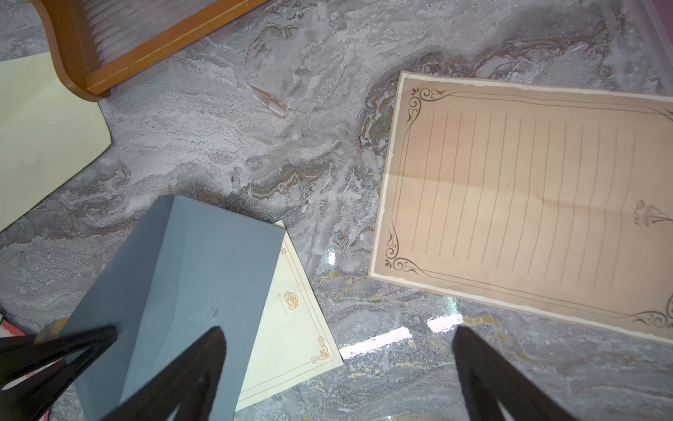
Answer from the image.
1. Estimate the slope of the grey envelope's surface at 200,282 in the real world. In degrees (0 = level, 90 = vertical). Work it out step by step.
Normal (right, down, forward): x=-0.11, y=0.00, z=-0.99
Up: x=-0.15, y=0.00, z=-0.99
Result: 3°
